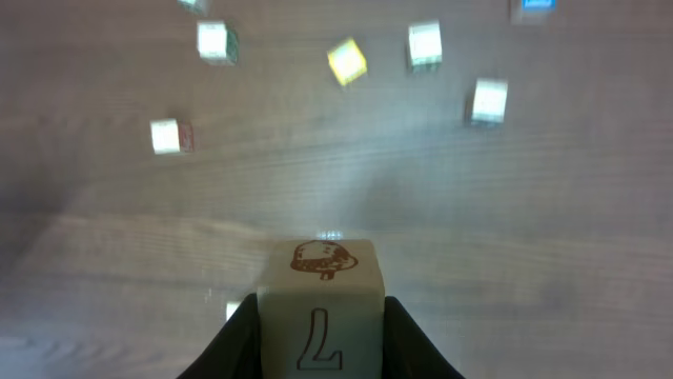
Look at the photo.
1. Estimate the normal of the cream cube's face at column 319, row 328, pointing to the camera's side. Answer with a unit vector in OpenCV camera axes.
[0.00, 0.09, -1.00]
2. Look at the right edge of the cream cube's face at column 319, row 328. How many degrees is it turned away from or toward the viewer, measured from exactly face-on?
Toward the viewer by 3 deg
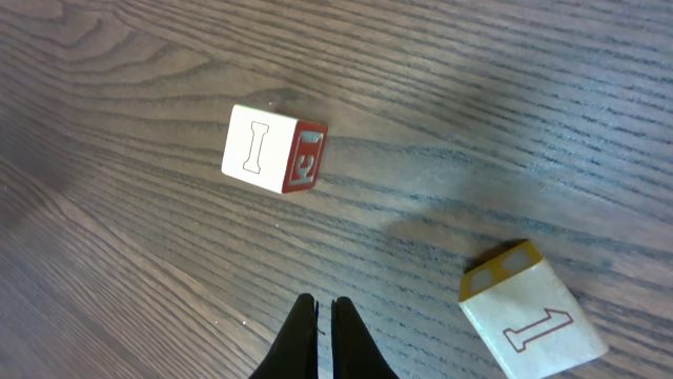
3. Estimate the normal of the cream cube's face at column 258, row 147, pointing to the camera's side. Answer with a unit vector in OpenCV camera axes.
[-0.36, 0.15, -0.92]
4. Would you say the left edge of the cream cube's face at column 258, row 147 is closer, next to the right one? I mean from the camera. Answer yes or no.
No
